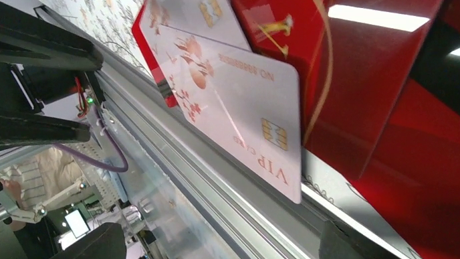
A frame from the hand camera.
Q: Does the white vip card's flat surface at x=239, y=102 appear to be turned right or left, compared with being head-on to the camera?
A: Left.
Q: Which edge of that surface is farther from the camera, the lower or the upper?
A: The lower edge.
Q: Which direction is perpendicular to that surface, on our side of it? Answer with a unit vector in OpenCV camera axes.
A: x=-0.78, y=0.45, z=-0.43
